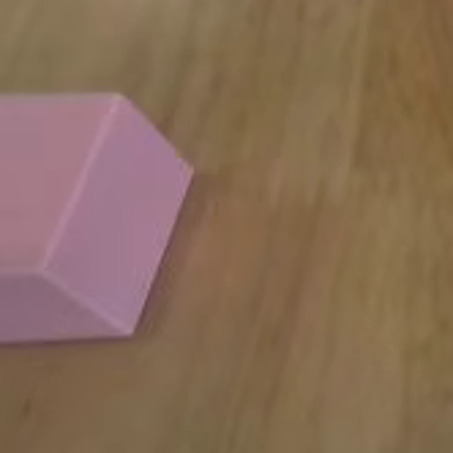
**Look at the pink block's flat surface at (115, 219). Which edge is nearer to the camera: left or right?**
Left.

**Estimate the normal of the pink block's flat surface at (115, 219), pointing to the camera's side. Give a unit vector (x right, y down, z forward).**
(0.89, 0.06, -0.44)

